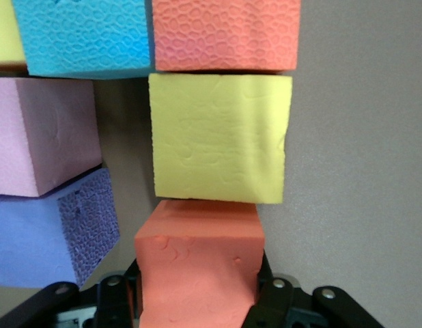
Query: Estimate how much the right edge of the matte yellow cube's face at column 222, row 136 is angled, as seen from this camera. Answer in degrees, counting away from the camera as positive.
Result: -5
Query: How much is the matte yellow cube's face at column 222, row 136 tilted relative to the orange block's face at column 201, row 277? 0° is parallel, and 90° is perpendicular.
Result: 10 deg
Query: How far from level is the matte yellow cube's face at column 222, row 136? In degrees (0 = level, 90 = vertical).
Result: 2 deg
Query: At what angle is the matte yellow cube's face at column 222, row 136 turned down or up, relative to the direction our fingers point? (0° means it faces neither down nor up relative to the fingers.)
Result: down by 13 deg
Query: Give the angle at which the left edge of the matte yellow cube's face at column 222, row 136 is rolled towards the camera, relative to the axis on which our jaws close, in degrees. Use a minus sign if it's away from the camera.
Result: -5
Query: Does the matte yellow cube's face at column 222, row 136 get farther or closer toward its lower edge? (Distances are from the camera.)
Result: farther
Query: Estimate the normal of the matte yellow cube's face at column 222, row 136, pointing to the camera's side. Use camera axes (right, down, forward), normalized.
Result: x=-0.12, y=0.30, z=-0.95
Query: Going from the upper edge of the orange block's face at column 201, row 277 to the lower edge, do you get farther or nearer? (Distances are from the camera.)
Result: farther
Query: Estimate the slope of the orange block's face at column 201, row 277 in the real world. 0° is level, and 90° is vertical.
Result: 10 deg
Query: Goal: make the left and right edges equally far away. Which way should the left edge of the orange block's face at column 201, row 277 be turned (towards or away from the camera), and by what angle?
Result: turn it towards the camera by 4 deg
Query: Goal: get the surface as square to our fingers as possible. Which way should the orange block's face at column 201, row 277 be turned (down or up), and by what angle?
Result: turn it up by 5 deg
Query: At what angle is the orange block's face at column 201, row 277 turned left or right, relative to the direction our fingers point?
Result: 0 deg
